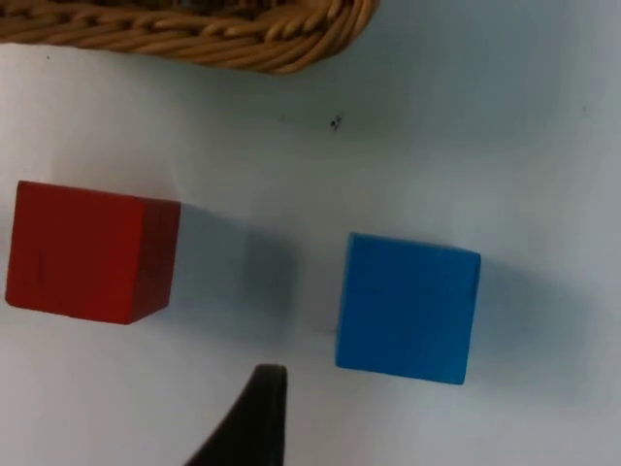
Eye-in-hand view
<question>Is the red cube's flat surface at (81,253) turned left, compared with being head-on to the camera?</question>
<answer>yes</answer>
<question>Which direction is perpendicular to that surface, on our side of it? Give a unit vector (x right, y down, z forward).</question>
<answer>[-0.07, 0.00, -1.00]</answer>
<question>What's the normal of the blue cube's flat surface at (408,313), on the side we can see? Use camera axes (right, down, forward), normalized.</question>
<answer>[-0.06, 0.00, -1.00]</answer>
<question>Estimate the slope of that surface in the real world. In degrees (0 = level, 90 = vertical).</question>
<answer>1 degree</answer>
